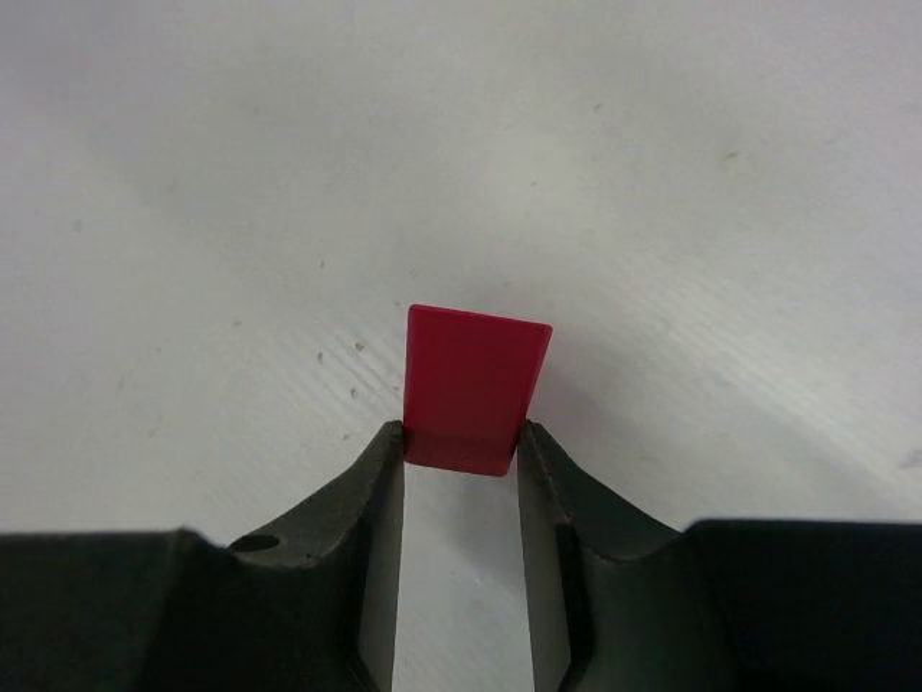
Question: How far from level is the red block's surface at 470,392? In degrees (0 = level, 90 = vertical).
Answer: 43°

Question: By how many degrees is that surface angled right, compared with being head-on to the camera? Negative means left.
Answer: -6

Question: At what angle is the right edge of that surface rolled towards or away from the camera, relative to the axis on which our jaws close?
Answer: towards by 4°

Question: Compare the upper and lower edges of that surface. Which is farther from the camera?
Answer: lower

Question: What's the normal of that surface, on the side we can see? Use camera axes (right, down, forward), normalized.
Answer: x=-0.08, y=0.62, z=-0.78

